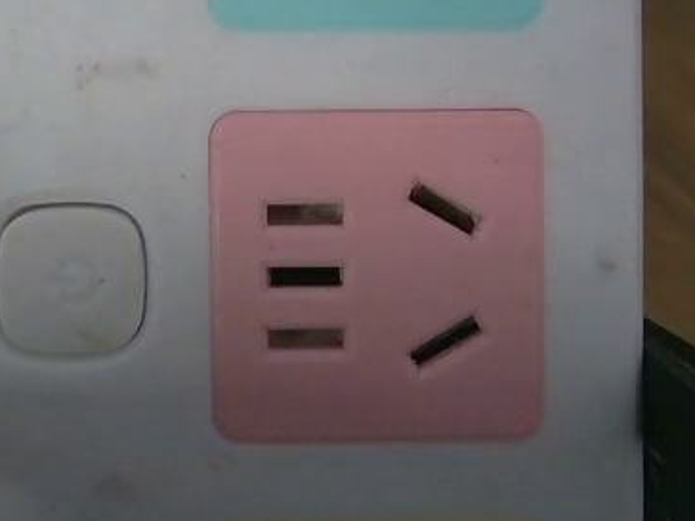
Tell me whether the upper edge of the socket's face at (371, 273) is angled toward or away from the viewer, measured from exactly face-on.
Toward
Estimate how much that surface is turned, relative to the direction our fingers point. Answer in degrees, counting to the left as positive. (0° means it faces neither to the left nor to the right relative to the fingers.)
-1
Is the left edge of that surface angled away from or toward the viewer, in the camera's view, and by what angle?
8 degrees toward
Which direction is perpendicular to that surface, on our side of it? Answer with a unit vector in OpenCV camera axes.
x=0.11, y=0.16, z=-0.98
